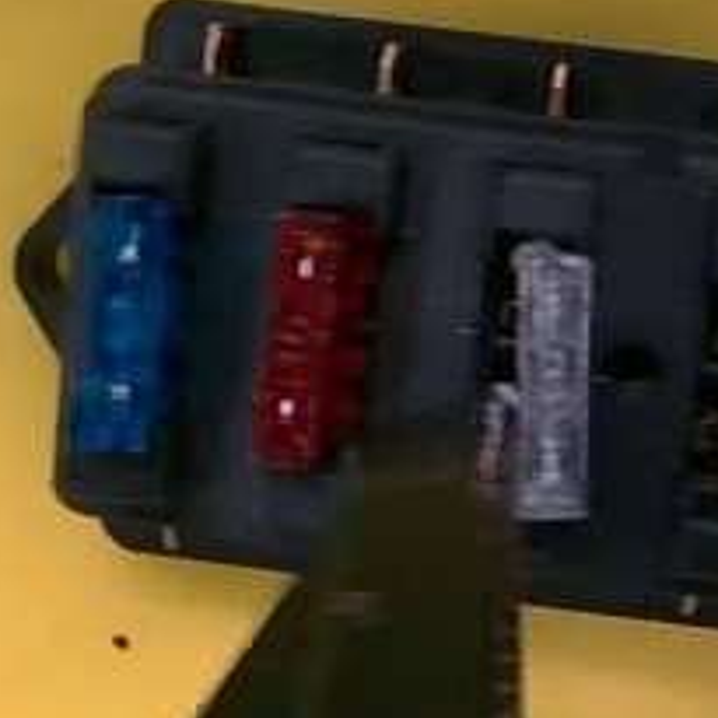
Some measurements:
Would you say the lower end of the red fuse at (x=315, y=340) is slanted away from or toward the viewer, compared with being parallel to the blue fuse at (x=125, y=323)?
Away.
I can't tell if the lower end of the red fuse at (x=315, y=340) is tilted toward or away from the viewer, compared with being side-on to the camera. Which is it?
Away.
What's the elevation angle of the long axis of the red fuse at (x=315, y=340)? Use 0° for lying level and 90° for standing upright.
3°.
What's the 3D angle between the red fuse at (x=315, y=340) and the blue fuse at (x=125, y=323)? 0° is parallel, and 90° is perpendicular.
12°.
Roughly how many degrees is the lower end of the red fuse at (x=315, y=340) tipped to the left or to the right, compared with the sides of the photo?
Left by 7°.
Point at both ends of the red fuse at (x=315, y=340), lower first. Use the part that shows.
(x=299, y=470) and (x=332, y=210)
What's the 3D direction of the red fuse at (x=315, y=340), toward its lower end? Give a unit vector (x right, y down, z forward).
(-0.12, 0.98, 0.18)
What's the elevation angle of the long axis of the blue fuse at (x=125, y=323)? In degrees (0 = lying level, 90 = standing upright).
8°.
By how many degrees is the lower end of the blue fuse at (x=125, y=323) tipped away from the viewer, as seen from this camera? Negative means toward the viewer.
-2
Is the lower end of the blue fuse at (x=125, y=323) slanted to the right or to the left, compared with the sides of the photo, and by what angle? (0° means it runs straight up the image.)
Left by 4°.
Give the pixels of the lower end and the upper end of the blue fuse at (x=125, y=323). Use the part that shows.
(x=116, y=454) and (x=134, y=193)
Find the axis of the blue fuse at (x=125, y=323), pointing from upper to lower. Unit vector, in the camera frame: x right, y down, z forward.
(-0.06, 1.00, -0.01)
